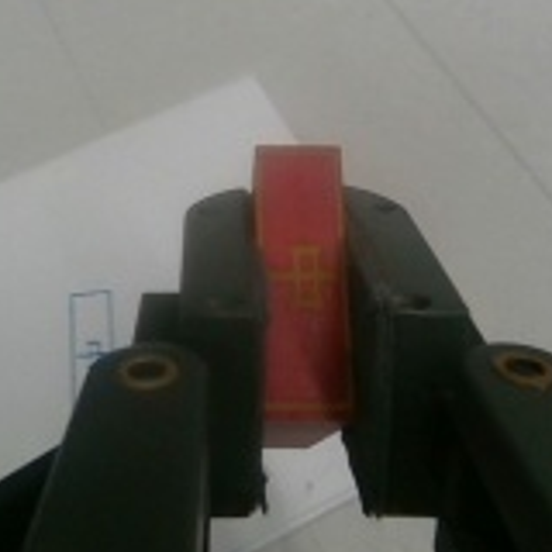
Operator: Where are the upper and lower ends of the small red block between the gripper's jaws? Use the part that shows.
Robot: [294, 144] and [312, 429]
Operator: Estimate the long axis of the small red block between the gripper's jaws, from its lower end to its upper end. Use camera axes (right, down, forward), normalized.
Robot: x=-0.04, y=-0.95, z=0.30
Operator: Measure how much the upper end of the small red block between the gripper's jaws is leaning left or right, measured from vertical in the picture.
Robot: 4° left
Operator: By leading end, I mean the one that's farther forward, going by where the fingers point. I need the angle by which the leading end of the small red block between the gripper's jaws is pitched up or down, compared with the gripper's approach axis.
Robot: 50° up
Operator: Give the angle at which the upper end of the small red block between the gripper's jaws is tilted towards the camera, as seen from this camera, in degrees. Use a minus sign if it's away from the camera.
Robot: -17
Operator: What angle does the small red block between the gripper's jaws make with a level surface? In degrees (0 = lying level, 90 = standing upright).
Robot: 7°
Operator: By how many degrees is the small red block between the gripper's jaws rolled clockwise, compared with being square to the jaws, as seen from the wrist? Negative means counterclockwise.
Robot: -2
